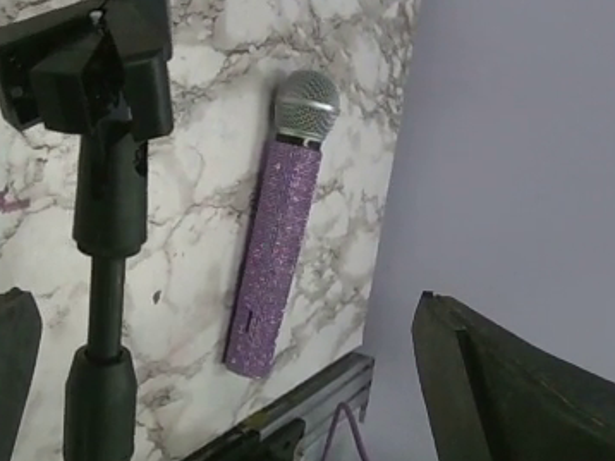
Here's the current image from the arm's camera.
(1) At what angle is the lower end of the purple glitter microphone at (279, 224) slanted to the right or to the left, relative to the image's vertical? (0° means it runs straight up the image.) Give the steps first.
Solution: Ends: lower (246, 376); upper (311, 71)
Result: 12° to the left
